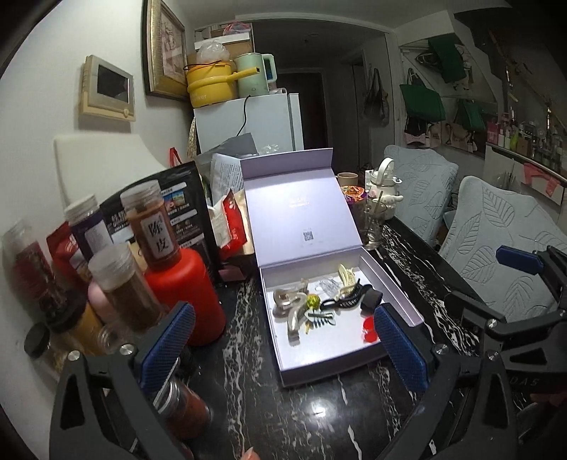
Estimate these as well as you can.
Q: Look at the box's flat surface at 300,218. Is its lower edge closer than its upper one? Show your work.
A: Normal (right, down, forward): (0.03, -0.43, -0.90)
Result: Yes.
